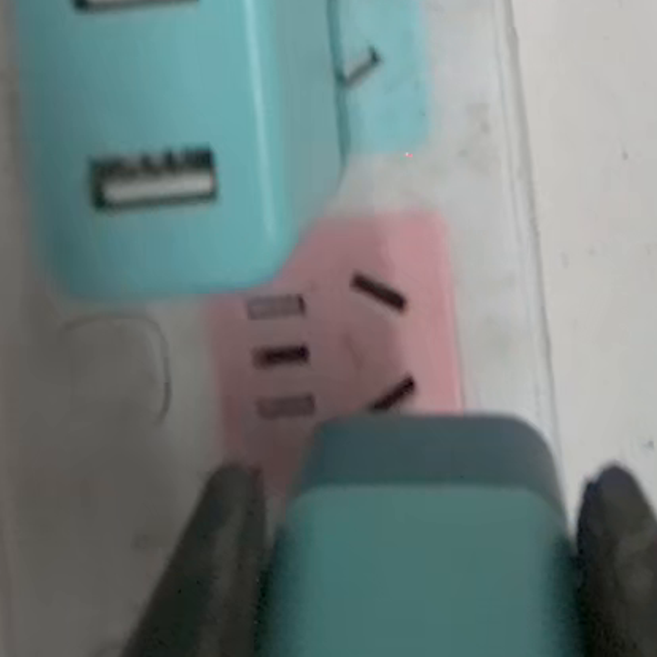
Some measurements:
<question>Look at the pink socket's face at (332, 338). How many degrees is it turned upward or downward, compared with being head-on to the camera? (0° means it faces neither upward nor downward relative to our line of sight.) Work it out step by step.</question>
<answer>Normal (right, down, forward): [-0.15, 0.33, -0.93]
Result: down by 20°</answer>
